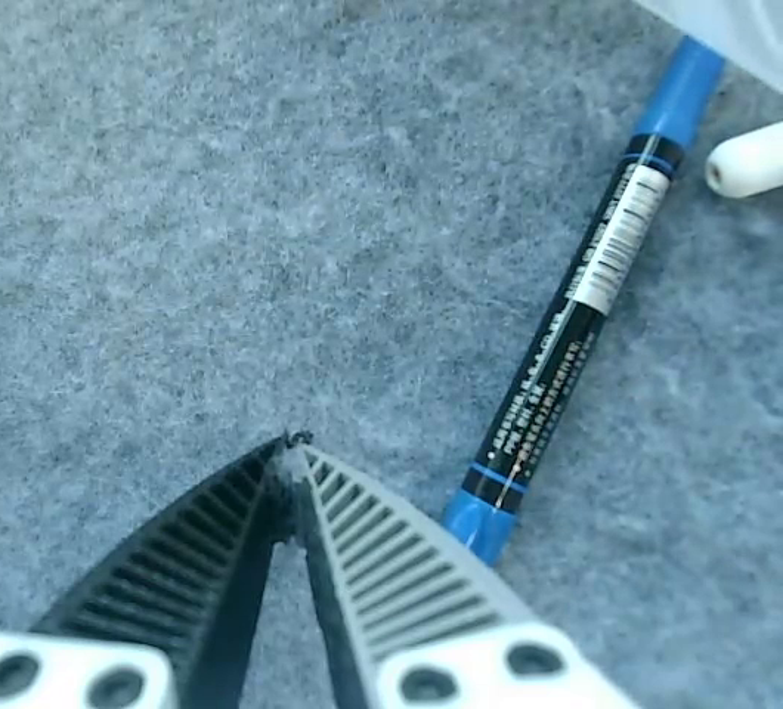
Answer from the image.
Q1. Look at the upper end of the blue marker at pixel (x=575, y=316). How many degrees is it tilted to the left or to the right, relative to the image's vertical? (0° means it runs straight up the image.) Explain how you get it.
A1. Ends: upper (x=705, y=42); lower (x=463, y=550)
Result: To the right by 26 degrees.

